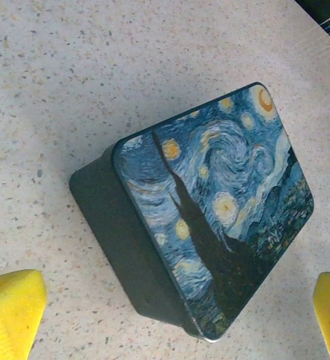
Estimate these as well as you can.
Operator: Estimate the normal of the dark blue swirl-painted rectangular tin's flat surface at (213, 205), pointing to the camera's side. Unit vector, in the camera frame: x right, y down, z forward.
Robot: [0.59, -0.18, -0.79]
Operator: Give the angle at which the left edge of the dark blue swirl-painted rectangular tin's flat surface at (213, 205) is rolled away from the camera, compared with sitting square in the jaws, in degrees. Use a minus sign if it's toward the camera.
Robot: -39
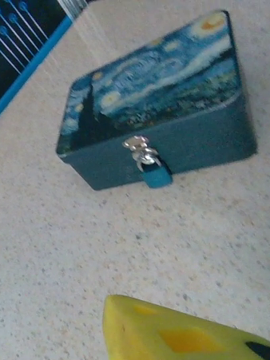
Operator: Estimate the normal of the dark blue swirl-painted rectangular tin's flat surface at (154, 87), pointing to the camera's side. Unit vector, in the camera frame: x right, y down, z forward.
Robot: [-0.41, -0.54, -0.73]
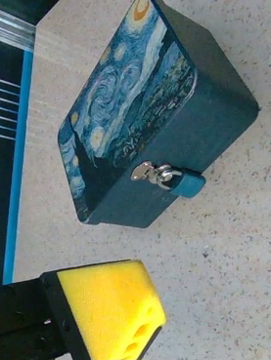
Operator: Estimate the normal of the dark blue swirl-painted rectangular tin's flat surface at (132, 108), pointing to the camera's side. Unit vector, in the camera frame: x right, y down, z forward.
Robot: [-0.78, -0.17, -0.60]
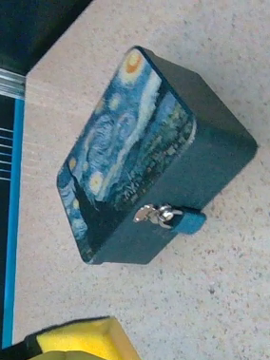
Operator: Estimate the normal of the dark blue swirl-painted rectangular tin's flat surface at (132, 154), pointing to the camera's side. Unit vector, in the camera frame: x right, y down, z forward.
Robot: [-0.76, -0.16, -0.63]
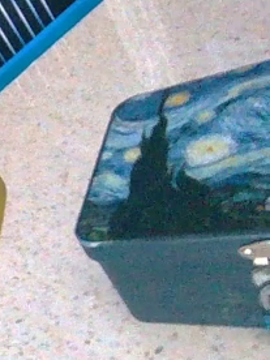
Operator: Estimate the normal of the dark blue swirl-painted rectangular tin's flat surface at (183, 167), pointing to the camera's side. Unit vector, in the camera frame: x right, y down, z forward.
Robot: [-0.35, -0.70, -0.62]
